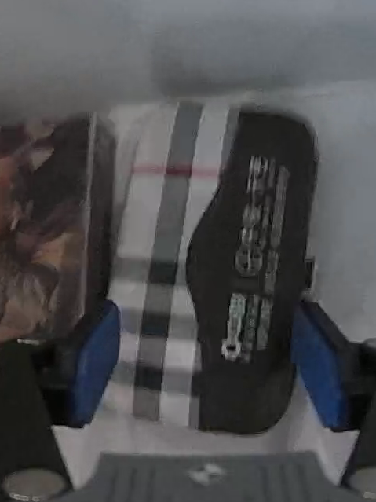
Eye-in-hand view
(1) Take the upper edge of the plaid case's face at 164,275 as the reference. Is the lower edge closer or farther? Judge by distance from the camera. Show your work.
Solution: Normal (right, down, forward): [-0.32, -0.23, -0.92]
Result: closer
